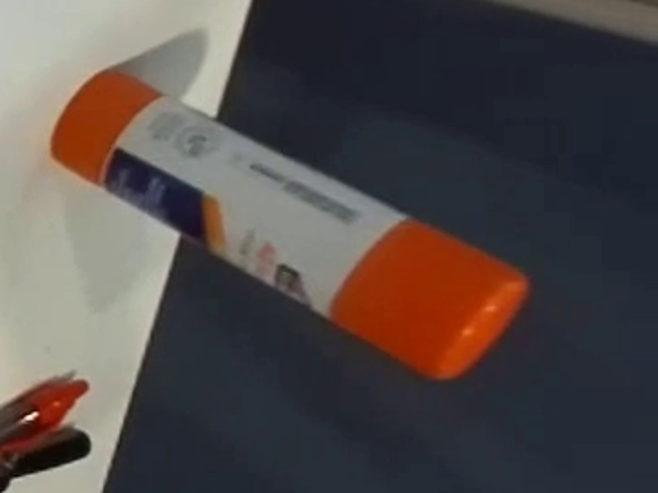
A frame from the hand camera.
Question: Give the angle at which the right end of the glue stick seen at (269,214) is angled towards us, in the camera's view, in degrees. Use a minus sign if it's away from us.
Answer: 17

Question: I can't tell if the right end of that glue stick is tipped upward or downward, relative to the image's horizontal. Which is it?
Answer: Down.

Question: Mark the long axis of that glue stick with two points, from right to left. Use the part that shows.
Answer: (495,339) and (69,102)

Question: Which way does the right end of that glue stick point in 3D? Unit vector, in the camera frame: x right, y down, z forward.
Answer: x=0.80, y=0.54, z=-0.25

